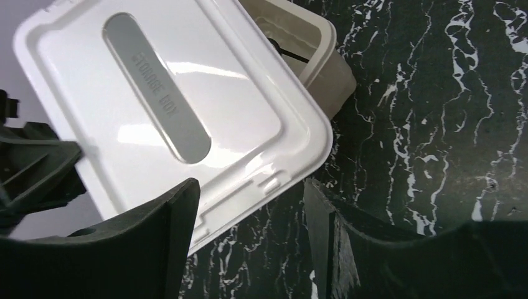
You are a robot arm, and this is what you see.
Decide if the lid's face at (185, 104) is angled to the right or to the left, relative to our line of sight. to the left
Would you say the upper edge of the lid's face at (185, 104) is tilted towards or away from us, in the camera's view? away from us
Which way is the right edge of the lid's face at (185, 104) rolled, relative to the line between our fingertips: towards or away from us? towards us
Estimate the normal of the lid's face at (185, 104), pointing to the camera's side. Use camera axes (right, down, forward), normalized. [-0.16, -0.10, -0.98]
